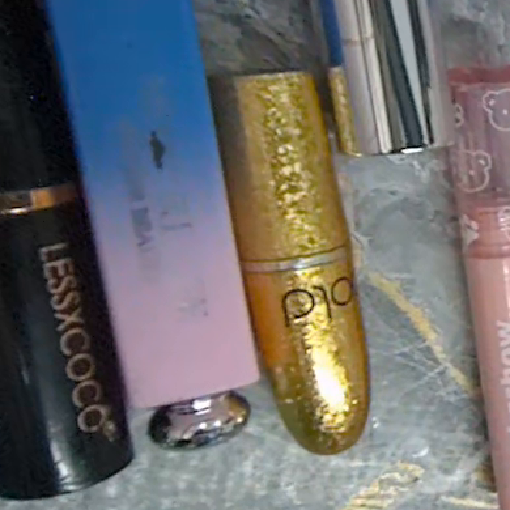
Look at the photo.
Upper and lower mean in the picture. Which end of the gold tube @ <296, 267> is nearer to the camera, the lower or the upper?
The upper end
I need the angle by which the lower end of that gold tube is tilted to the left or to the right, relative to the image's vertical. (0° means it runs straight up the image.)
To the right by 11 degrees
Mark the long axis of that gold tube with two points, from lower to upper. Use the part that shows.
<332, 454> and <258, 73>
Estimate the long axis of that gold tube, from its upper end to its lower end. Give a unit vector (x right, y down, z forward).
[0.18, 0.97, 0.18]
